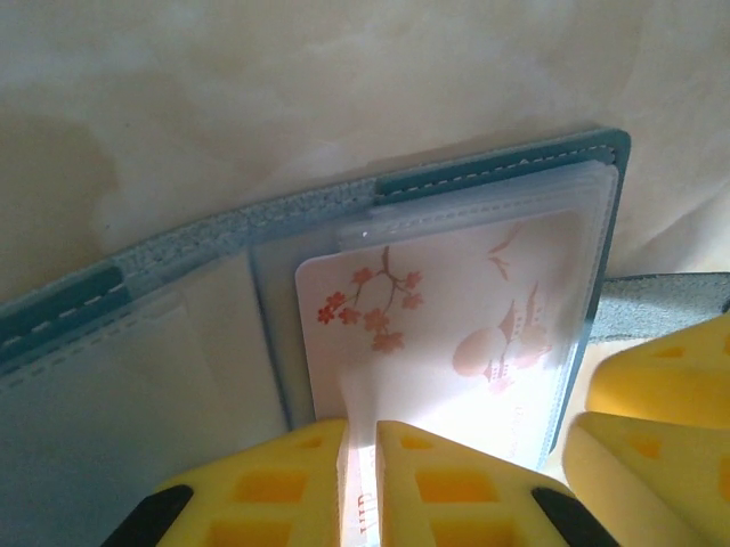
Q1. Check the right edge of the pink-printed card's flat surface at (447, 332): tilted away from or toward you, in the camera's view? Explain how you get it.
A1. Normal (right, down, forward): [0.39, 0.41, -0.82]
Result: Away

